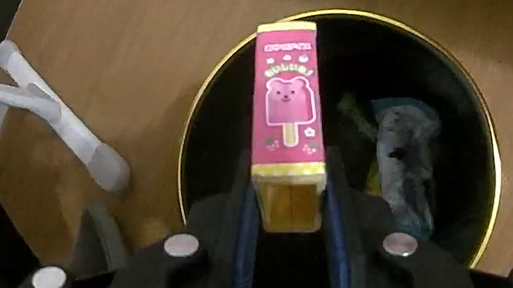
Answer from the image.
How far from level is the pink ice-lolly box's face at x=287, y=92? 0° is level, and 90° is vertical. 26 degrees
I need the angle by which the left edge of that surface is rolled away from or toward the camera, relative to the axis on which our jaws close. 4 degrees away
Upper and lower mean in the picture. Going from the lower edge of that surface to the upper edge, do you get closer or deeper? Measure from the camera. deeper
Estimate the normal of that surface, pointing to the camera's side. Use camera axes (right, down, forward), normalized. (-0.13, -0.40, -0.91)
